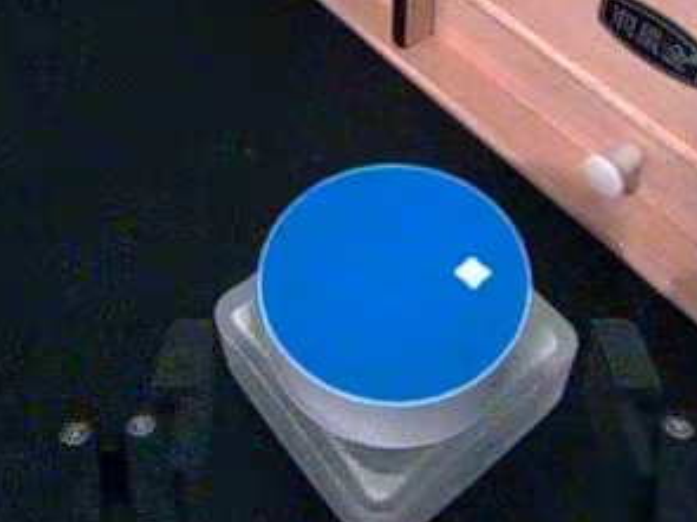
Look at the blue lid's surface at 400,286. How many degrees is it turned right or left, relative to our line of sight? 1° left
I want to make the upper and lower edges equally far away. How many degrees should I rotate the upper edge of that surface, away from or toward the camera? turn it 30° toward the camera
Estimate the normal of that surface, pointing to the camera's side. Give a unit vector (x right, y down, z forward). (-0.06, -0.52, -0.85)
